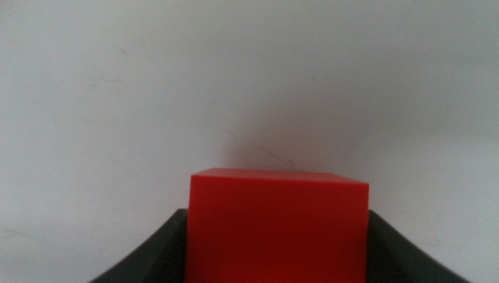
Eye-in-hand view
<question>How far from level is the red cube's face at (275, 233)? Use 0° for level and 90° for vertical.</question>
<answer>5 degrees</answer>
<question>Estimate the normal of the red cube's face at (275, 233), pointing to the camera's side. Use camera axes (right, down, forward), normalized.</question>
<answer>x=-0.01, y=-0.10, z=-0.99</answer>
